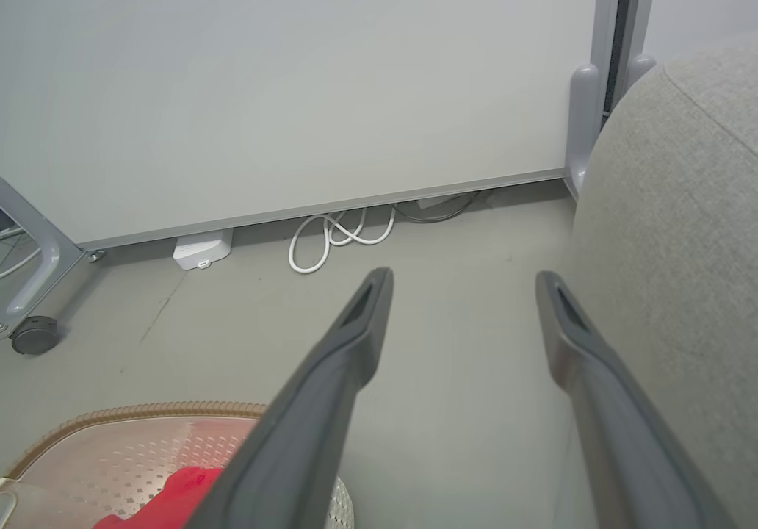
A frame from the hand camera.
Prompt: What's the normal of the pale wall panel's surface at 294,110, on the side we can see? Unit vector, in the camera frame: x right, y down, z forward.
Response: x=-0.09, y=0.72, z=-0.69

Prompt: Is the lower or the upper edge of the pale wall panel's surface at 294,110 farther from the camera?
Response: lower

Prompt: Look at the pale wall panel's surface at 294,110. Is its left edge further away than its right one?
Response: yes

